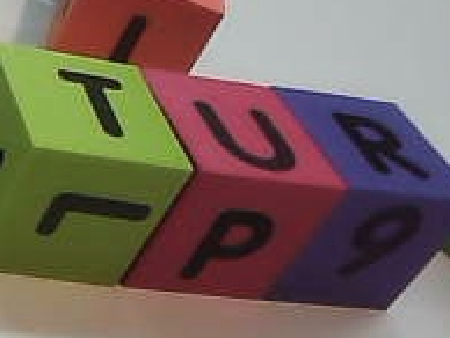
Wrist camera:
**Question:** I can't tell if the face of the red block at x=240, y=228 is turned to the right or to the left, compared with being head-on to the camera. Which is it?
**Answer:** right

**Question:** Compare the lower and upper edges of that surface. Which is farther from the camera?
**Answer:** lower

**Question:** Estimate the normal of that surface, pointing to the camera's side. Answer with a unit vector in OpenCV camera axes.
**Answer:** [0.38, 0.67, -0.64]

